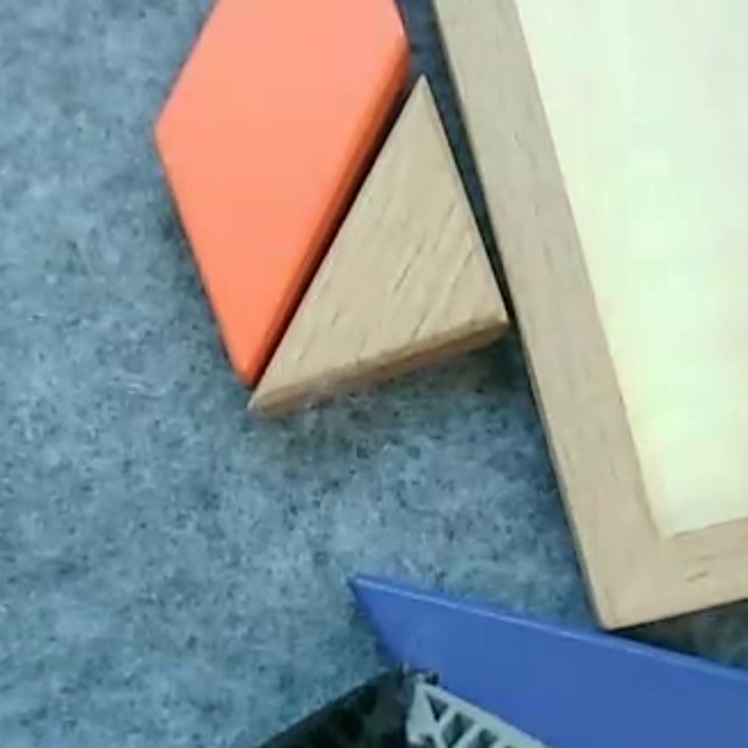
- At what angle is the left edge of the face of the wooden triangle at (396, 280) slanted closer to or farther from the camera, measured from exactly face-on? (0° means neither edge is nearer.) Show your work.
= Normal (right, down, forward): (-0.14, -0.29, -0.95)
Result: farther from the camera by 7 deg
